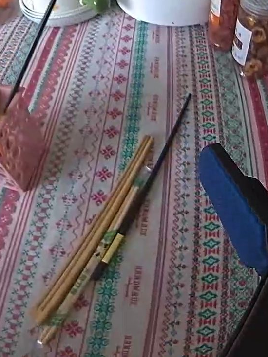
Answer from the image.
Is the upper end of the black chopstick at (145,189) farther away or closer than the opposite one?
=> Farther away
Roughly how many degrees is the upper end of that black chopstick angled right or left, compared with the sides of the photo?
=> Right by 28 degrees
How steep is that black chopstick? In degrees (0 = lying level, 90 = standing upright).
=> 1 degree
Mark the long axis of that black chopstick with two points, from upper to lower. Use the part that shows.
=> (190,93) and (92,279)
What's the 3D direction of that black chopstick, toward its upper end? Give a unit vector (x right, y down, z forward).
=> (0.43, -0.82, 0.38)
